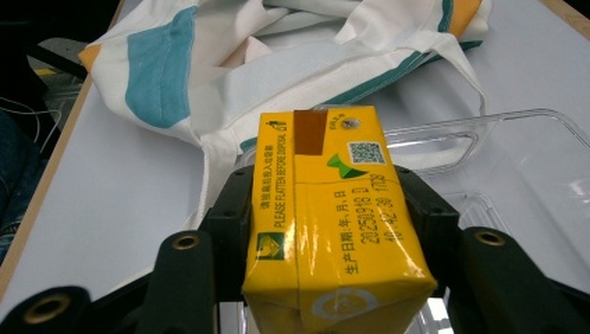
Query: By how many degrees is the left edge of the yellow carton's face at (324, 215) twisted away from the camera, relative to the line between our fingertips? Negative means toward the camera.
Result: 5
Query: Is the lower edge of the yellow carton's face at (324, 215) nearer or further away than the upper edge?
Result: nearer
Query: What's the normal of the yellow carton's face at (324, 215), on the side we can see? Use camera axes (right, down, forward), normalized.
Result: [-0.07, -0.68, -0.73]
